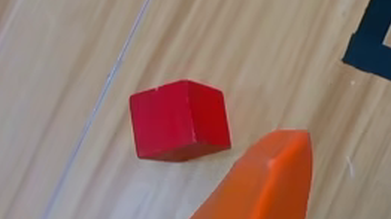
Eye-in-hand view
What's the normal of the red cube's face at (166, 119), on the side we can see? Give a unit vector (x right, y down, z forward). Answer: x=-0.58, y=-0.10, z=-0.81
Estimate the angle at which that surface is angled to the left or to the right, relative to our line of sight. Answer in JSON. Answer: {"direction": "left", "degrees": 38}
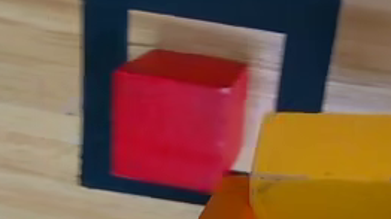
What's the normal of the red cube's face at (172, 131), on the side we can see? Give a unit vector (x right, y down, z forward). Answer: x=-0.27, y=0.33, z=-0.90
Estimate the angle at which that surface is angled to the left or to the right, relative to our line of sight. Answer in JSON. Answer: {"direction": "left", "degrees": 19}
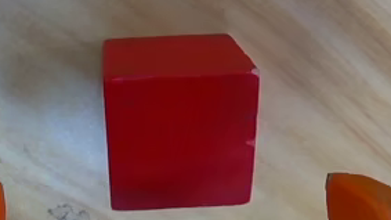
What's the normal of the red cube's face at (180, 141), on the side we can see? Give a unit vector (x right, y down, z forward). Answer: x=0.16, y=0.35, z=-0.92
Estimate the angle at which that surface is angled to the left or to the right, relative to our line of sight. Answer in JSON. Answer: {"direction": "right", "degrees": 8}
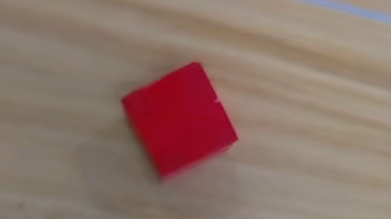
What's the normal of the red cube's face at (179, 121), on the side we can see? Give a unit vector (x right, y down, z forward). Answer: x=0.03, y=-0.16, z=-0.99
